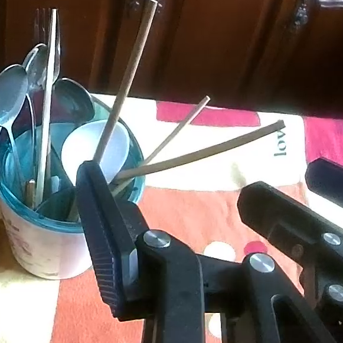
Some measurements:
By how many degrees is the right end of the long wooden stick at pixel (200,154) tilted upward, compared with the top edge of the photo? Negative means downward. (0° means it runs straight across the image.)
18

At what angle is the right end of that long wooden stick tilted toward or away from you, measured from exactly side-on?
toward me by 34°

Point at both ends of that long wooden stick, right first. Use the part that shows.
(284,124) and (114,179)

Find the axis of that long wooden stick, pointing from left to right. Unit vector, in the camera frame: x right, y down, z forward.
[0.77, -0.19, -0.60]

